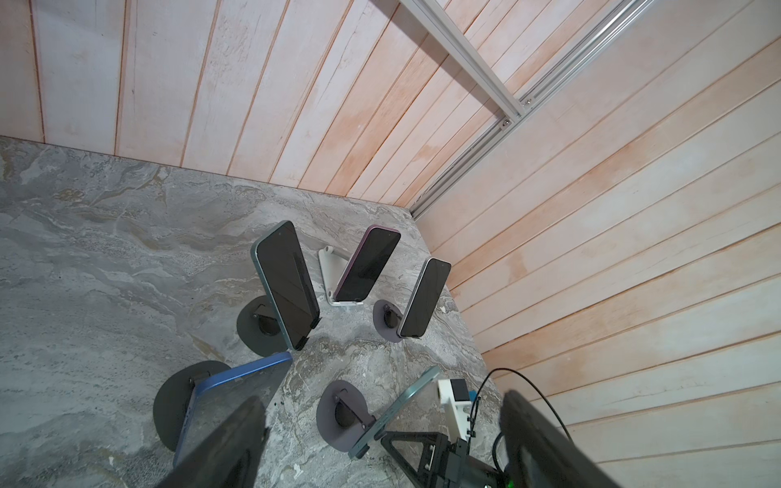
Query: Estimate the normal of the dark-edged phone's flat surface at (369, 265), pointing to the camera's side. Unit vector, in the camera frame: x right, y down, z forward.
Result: [0.52, 0.58, -0.62]
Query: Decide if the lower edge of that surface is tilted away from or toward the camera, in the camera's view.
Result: Away
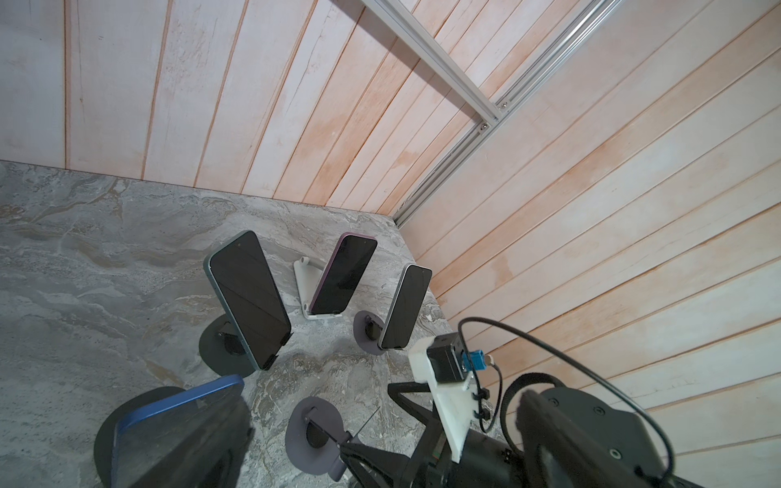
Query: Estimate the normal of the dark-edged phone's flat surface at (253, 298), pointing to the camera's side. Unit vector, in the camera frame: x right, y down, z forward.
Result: [0.96, -0.02, -0.28]
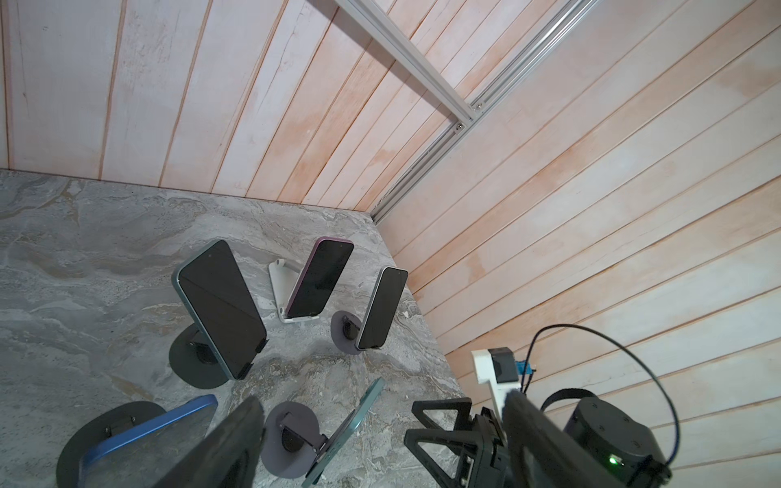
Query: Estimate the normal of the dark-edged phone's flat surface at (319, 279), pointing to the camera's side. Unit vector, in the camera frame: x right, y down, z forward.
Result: [0.61, 0.56, -0.56]
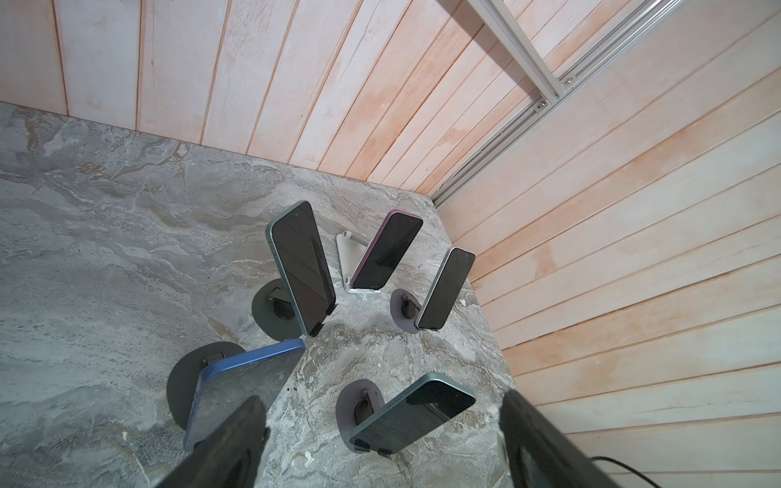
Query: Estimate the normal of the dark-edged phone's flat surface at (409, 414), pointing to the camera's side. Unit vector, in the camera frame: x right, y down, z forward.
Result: [0.01, 0.58, -0.82]
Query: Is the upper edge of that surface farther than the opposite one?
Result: No
